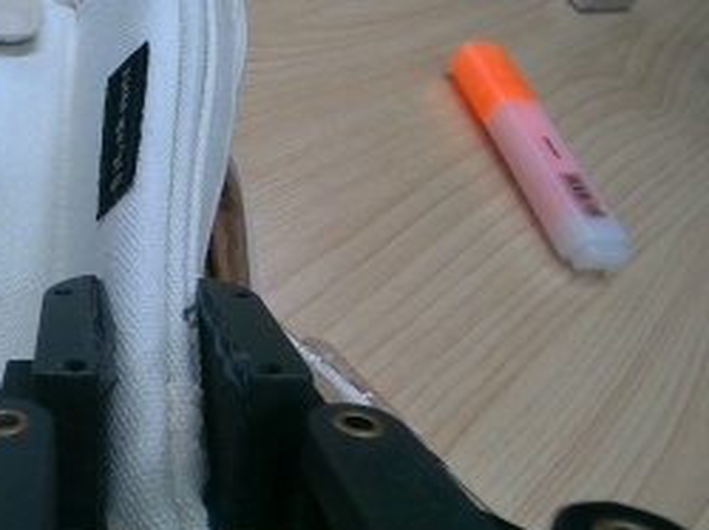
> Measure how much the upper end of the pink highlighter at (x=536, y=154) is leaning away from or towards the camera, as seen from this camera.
Away by 31°.
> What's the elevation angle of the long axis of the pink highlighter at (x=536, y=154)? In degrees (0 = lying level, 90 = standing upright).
1°.
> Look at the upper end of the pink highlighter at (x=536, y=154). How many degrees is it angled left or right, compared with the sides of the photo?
Left by 31°.
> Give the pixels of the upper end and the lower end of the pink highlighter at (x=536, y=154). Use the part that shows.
(x=466, y=41) and (x=607, y=271)
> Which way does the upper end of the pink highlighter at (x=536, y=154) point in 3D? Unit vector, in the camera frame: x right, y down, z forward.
x=-0.32, y=-0.83, z=0.46
